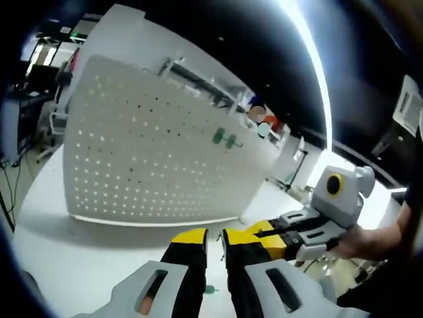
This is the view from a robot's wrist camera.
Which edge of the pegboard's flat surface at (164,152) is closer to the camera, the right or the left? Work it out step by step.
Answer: Normal (right, down, forward): [0.53, 0.43, -0.73]
Result: Left.
